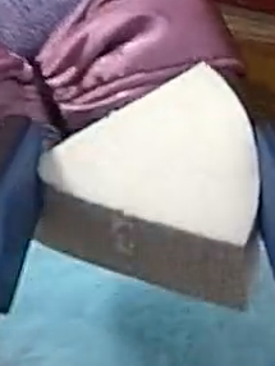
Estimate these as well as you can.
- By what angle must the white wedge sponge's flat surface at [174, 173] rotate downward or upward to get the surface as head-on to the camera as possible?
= turn it downward by 30 degrees
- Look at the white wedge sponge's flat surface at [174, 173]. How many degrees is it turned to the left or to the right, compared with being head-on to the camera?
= to the left by 1 degree
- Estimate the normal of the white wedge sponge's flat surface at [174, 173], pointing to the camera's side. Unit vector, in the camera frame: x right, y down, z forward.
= (-0.05, -0.49, -0.87)
